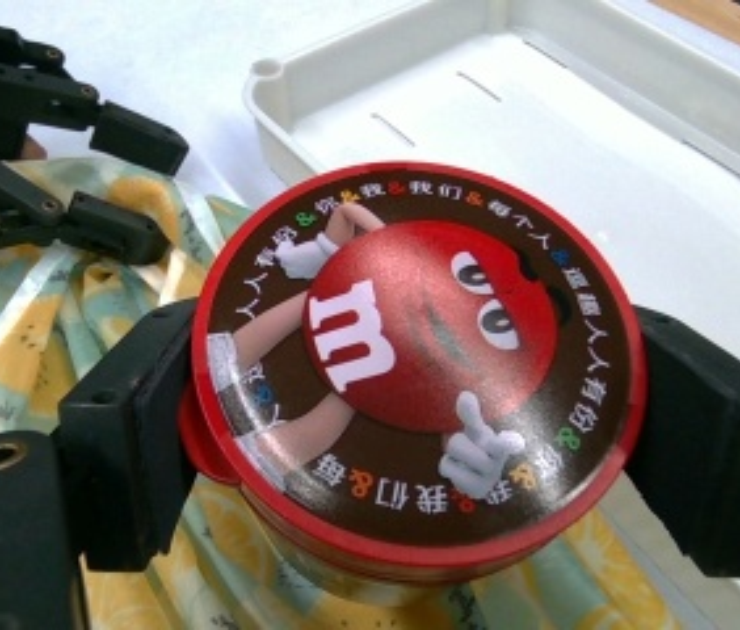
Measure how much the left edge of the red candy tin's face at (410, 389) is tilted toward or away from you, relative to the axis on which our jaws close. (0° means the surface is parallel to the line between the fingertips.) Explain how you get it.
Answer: Normal (right, down, forward): x=0.05, y=-0.48, z=-0.87
Line between the fingertips: x=1.00, y=0.01, z=0.04
Result: toward me by 1 degree
